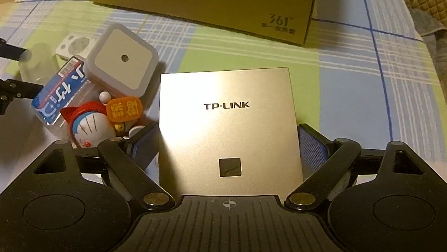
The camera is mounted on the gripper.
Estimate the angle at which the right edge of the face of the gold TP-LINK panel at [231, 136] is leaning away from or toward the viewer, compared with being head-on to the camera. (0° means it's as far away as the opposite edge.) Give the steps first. Normal (right, down, forward): (-0.03, -0.21, -0.98)
Result: 0 degrees
